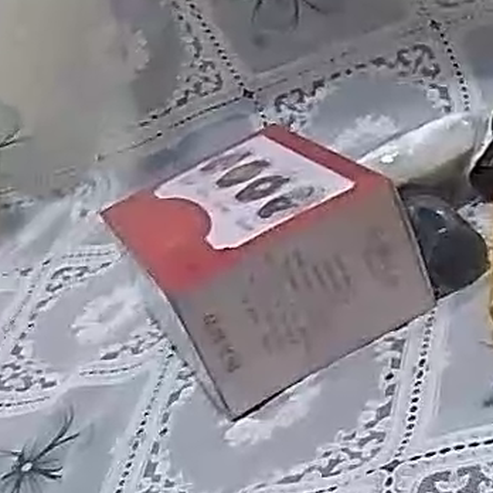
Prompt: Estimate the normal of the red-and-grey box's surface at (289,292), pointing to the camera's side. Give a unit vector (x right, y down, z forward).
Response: x=0.28, y=0.23, z=-0.93

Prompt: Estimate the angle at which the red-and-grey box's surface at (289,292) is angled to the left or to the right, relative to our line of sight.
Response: 19° right

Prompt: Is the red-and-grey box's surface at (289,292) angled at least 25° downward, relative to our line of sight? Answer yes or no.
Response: no

